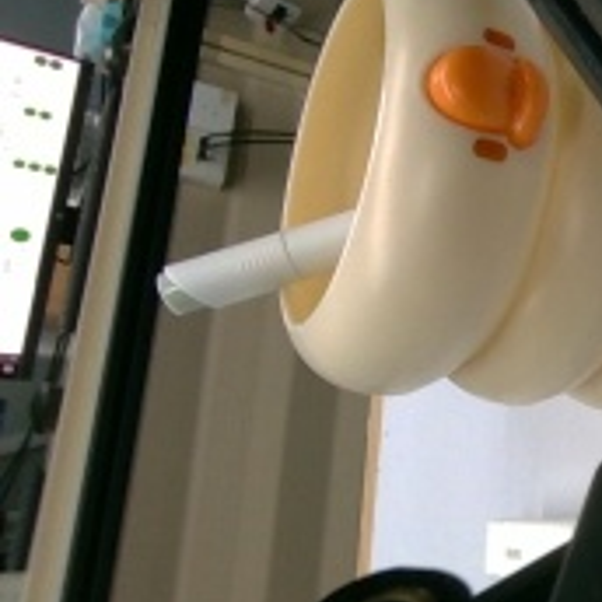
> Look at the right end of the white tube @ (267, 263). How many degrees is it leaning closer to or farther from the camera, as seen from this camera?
16 deg closer.
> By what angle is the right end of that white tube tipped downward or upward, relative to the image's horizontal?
18 deg up.
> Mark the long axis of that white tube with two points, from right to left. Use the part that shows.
(361, 232) and (162, 298)
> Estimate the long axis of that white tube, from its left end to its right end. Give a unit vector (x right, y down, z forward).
[0.90, -0.35, -0.26]
